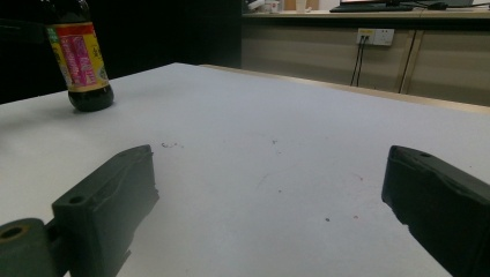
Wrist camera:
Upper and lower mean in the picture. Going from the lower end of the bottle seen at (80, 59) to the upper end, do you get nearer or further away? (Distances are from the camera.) nearer
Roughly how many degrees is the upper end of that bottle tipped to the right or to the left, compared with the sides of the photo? left by 20 degrees
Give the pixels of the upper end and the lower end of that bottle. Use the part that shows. (58, 0) and (98, 109)
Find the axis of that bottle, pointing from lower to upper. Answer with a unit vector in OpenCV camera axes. x=-0.04, y=-0.86, z=-0.51
